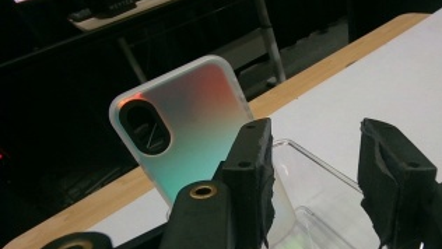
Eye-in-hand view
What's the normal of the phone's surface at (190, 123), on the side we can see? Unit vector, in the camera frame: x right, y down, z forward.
(0.35, 0.18, -0.92)
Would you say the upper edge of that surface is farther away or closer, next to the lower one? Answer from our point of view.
Closer.
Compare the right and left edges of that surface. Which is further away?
Right.
